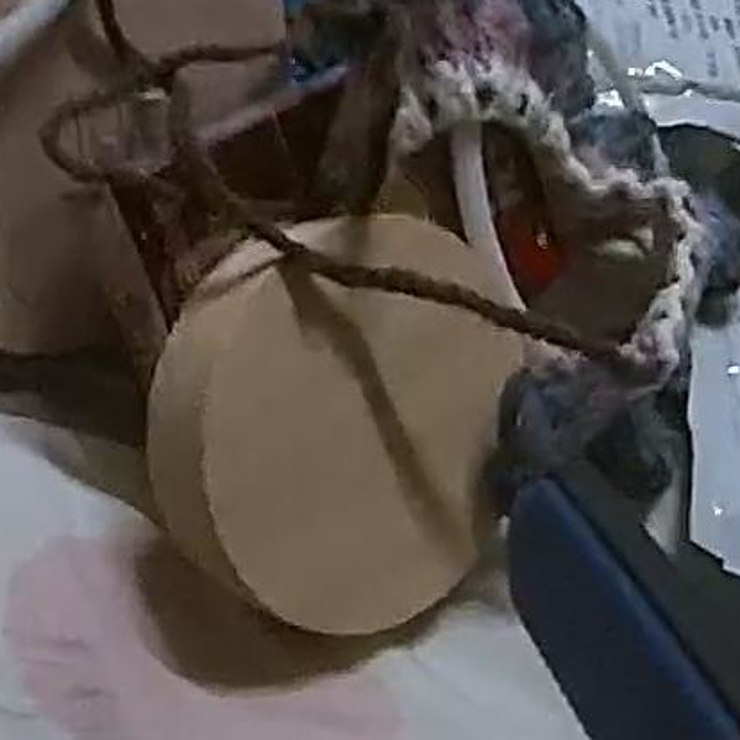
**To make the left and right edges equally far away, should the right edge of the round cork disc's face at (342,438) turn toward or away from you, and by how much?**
turn it toward me by 33°

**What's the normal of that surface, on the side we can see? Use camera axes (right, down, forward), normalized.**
x=0.57, y=0.06, z=-0.82

